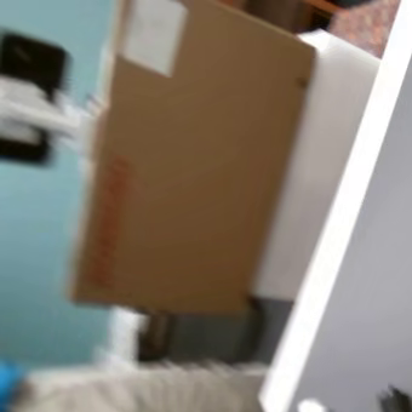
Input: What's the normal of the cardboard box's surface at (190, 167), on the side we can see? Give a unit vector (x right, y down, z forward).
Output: (0.24, 0.32, -0.91)
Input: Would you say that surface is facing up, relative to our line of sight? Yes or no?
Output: No.
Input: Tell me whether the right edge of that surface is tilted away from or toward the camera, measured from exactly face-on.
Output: Away from the camera.
